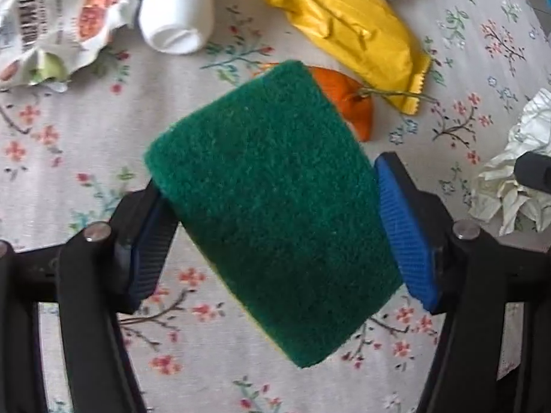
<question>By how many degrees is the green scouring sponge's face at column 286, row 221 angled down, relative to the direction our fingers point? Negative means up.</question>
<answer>-36</answer>
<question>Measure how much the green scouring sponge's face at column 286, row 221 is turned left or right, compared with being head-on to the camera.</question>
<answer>right by 18 deg</answer>
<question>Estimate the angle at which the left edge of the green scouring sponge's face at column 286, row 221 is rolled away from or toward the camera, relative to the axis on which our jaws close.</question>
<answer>toward by 16 deg</answer>
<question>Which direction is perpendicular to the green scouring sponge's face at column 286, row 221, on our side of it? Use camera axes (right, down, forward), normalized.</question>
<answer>[0.28, 0.01, -0.96]</answer>
